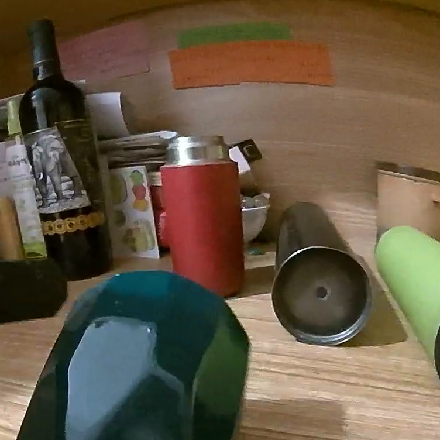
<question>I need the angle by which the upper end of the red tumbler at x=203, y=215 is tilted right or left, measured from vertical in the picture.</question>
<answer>left by 8 deg</answer>
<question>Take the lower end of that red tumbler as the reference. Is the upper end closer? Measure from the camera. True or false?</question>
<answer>true</answer>
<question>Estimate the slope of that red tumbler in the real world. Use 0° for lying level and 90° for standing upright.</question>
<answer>87 deg</answer>
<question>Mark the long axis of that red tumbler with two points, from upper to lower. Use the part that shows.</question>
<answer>x=191, y=135 and x=212, y=297</answer>
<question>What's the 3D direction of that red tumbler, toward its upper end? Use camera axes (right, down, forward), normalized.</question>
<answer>(-0.09, -0.98, -0.17)</answer>
